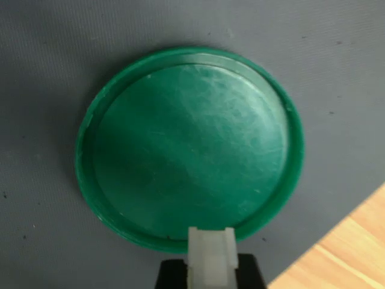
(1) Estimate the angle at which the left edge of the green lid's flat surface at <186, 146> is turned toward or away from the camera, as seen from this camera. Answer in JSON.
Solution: {"direction": "toward", "degrees": 5}
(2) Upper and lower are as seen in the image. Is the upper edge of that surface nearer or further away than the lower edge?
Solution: nearer
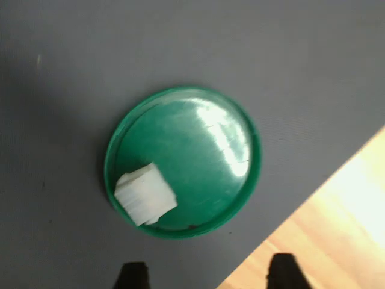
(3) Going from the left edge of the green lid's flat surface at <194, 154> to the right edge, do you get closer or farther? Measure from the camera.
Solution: farther
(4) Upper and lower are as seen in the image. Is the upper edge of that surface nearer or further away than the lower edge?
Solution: nearer
